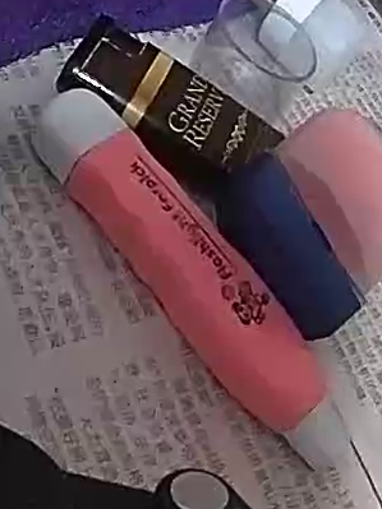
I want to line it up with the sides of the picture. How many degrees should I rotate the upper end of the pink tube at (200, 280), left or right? turn it right by 38 degrees
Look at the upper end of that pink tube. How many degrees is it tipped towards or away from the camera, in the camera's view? away by 3 degrees
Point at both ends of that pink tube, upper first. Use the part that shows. (50, 103) and (336, 463)
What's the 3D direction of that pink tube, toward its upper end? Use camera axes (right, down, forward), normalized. (-0.66, -0.75, 0.08)
